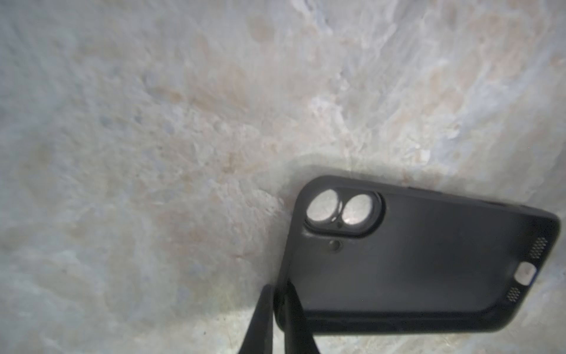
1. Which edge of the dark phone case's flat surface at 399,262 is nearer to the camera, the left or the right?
the left edge
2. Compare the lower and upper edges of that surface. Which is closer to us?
the upper edge
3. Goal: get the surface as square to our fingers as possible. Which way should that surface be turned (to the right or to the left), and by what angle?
turn it to the left by 9°
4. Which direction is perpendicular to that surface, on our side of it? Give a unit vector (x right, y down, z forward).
[0.19, 0.23, -0.95]
